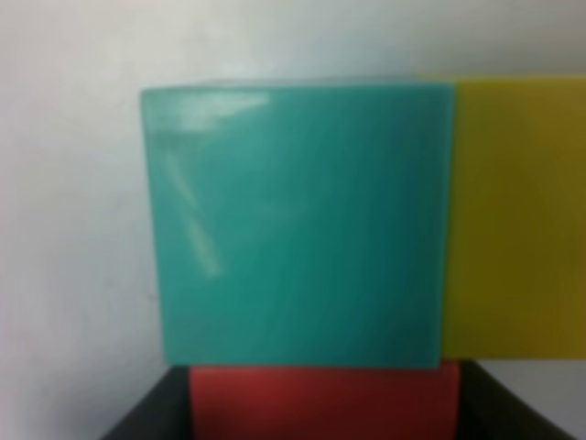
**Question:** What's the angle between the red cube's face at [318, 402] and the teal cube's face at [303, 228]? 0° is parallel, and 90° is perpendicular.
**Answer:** 4°.

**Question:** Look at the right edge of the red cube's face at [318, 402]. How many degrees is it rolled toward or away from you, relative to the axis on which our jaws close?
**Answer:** Toward me by 3°.

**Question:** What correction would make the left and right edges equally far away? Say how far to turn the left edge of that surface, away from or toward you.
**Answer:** Turn it toward me by 1°.

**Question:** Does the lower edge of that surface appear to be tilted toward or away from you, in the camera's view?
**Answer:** Away from me.

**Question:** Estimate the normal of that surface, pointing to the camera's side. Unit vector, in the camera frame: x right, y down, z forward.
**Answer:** [-0.05, 0.22, -0.97]

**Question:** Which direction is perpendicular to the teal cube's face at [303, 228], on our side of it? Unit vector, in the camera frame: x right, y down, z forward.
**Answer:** [-0.03, 0.28, -0.96]

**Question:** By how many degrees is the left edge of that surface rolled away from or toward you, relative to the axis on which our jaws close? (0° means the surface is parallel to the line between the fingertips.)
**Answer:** Away from me by 2°.

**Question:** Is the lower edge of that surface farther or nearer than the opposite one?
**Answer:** Farther.

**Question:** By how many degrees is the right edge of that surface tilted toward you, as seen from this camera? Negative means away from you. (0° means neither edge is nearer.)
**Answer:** 1

